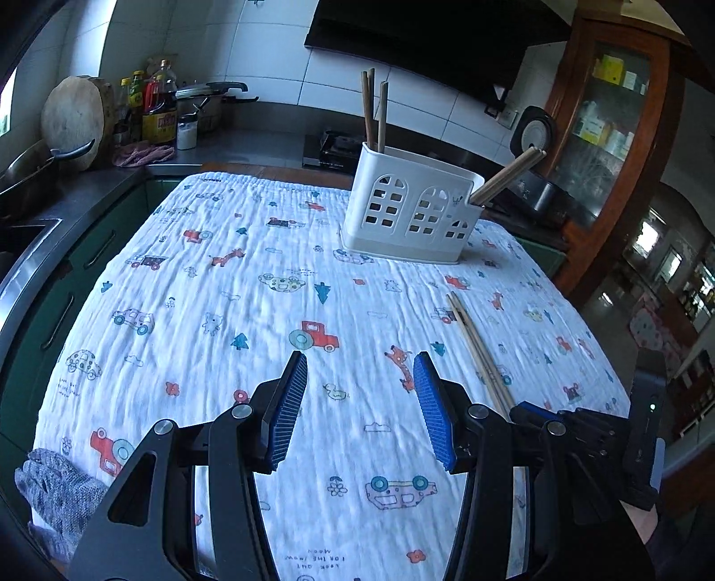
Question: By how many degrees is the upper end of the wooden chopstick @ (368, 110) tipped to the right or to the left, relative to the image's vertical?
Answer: To the left by 5 deg.

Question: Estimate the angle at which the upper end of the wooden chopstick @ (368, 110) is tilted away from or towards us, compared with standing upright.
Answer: Away from us by 4 deg.

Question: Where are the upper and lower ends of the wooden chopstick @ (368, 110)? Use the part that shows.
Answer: (364, 70) and (371, 150)

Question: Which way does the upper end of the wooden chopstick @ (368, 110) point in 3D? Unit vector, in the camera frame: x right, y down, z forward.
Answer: (-0.09, -0.80, -0.59)

